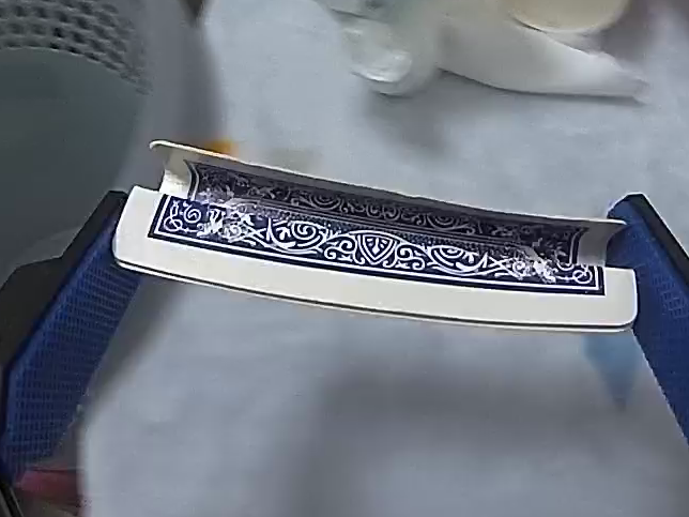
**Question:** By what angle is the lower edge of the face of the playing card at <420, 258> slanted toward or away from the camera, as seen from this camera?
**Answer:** 29° toward

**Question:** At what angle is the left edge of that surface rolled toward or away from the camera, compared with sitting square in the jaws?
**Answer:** 3° toward

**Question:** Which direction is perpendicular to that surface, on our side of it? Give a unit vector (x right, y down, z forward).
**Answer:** x=0.03, y=-0.48, z=-0.88

